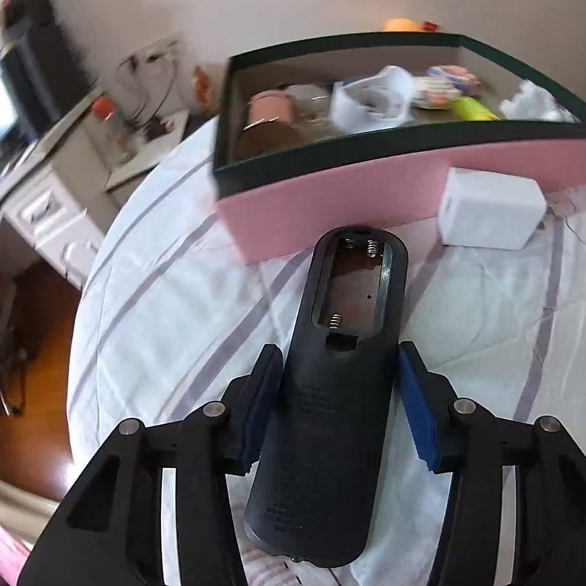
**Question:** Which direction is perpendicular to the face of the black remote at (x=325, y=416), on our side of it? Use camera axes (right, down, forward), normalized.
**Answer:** x=-0.16, y=-0.52, z=-0.84

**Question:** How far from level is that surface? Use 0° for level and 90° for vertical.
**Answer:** 2 degrees

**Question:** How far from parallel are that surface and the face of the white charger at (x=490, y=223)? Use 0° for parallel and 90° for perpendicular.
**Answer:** 89 degrees

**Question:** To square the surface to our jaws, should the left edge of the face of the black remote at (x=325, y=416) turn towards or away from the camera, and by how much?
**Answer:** Turn it 3 degrees towards the camera

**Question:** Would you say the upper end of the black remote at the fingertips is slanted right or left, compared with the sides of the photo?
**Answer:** Right

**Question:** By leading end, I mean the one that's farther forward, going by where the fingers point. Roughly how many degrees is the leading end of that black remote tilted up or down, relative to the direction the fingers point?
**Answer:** 41 degrees up

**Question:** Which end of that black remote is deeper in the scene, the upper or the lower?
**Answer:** Upper

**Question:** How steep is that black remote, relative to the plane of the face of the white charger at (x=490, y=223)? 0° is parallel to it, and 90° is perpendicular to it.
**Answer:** 85 degrees

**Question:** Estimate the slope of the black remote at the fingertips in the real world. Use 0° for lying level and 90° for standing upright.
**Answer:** 0 degrees

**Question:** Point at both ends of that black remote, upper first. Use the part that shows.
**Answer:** (x=363, y=225) and (x=298, y=563)

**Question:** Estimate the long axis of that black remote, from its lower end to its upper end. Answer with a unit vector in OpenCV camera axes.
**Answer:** x=0.25, y=-0.85, z=0.47

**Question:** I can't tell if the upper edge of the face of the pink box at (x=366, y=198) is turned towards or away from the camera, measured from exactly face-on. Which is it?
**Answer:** Towards

